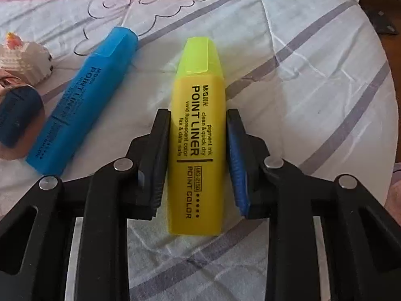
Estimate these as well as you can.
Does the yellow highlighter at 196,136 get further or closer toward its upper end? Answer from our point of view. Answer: further
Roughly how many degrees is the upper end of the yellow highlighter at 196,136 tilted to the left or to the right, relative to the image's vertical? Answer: right by 2°
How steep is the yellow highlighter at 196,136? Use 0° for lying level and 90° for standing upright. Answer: 4°
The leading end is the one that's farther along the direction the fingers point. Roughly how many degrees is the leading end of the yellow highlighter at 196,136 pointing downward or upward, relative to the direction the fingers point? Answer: up by 35°
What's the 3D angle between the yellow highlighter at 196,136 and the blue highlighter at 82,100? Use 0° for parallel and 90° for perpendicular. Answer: 16°
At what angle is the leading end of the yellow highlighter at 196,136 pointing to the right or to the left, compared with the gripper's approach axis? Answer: right by 3°
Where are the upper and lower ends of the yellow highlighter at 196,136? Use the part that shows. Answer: 200,37 and 192,235
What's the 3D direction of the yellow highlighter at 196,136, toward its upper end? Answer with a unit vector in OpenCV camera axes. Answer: x=0.03, y=-0.95, z=0.31
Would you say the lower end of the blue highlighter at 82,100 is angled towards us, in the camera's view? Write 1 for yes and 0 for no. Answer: 1
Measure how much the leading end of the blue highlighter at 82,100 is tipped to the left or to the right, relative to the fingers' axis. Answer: right by 22°
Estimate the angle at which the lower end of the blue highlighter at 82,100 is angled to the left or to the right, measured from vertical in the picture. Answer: left by 32°
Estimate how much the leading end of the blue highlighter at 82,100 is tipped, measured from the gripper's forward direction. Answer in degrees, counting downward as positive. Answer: -35
